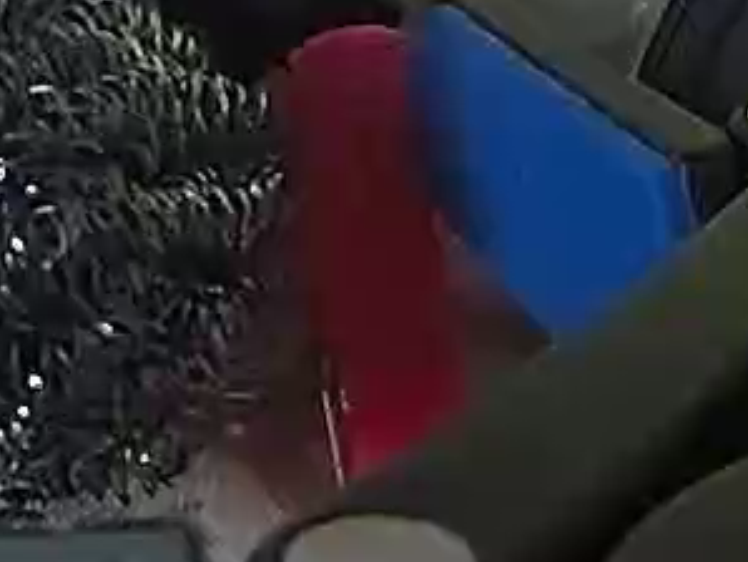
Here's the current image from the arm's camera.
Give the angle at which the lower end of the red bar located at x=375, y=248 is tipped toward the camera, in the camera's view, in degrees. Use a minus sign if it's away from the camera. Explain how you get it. Ends: lower x=413, y=467; upper x=332, y=28
Axis, upper to lower (right, down, forward): x=0.20, y=0.97, z=0.12
Result: -6
